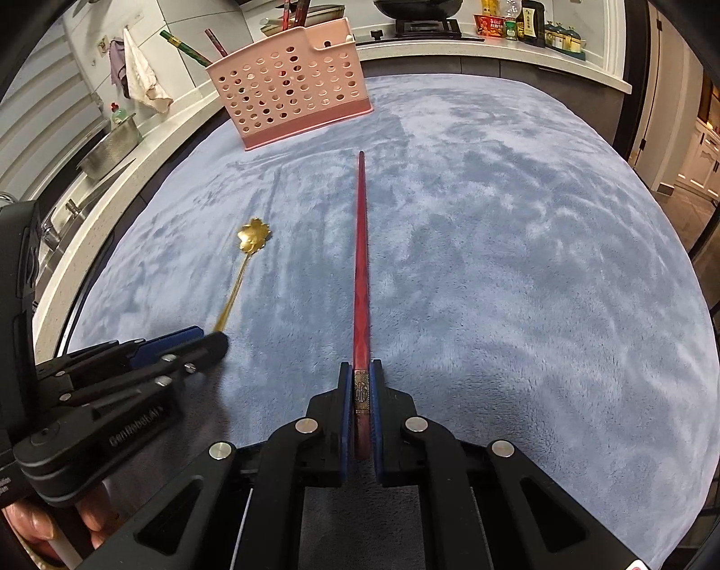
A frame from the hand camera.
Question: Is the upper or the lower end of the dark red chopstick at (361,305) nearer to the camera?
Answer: lower

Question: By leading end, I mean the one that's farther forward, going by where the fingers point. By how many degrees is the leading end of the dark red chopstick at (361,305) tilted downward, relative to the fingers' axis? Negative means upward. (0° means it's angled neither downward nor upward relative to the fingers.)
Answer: -42

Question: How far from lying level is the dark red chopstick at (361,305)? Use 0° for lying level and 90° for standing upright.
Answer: 2°

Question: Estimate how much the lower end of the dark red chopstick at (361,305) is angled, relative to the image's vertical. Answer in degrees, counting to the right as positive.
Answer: 0

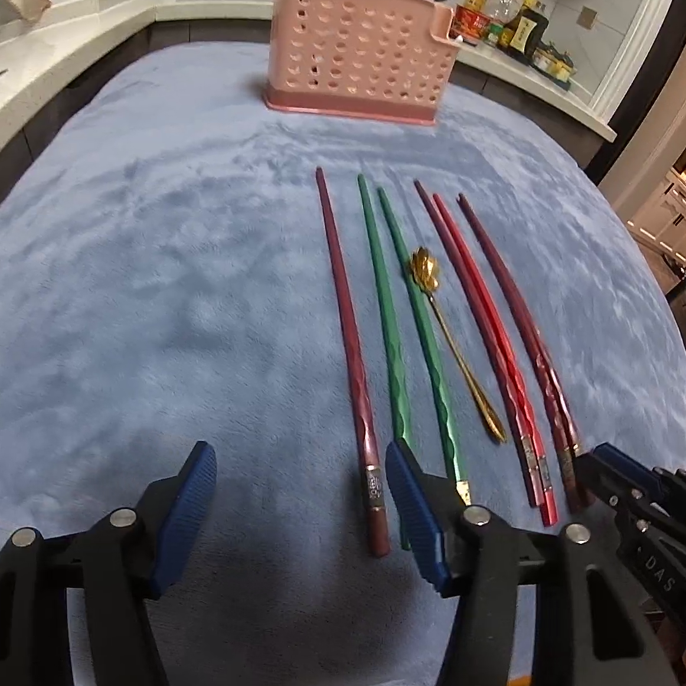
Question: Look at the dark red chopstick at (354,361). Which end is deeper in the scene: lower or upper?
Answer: upper

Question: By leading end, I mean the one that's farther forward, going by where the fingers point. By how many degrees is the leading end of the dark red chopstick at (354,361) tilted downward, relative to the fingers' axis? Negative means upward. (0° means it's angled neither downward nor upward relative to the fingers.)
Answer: -48

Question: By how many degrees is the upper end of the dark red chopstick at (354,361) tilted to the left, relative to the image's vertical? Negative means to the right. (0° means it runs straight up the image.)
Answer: 9

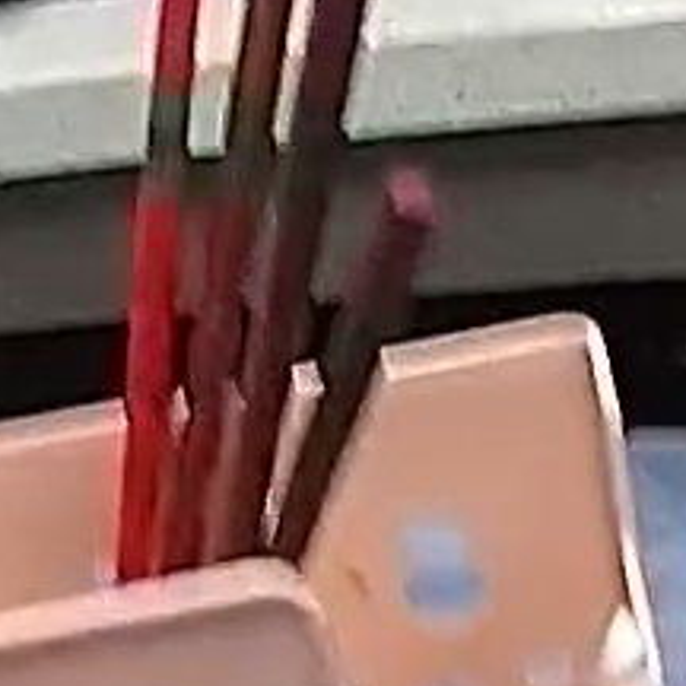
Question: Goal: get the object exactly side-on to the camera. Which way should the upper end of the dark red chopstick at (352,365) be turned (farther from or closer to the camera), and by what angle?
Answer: turn it 42° farther from the camera

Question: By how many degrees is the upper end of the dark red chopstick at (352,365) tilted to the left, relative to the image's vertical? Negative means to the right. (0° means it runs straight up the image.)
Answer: -19

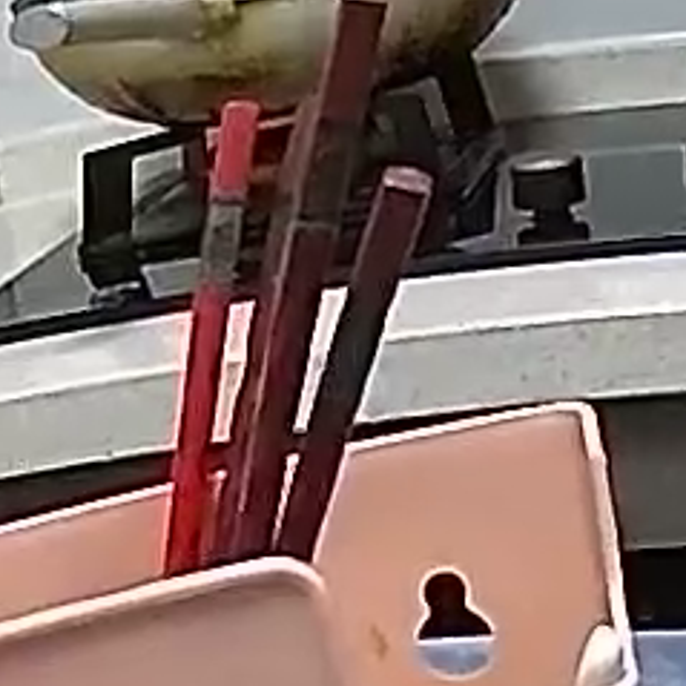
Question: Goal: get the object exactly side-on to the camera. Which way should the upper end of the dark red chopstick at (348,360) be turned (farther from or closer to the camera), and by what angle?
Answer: turn it 31° farther from the camera

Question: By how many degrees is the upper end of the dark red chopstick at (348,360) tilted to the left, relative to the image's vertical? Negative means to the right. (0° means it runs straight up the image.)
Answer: -17

